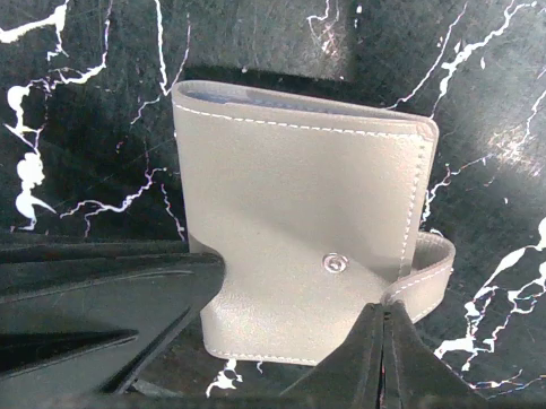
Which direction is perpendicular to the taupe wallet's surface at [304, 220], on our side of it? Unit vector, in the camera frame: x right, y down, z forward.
x=-0.24, y=0.52, z=-0.82

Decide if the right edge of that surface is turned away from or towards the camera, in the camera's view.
towards

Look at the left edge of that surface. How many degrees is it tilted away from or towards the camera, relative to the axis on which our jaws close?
away by 4 deg

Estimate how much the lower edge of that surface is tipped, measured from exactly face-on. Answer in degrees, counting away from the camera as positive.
34

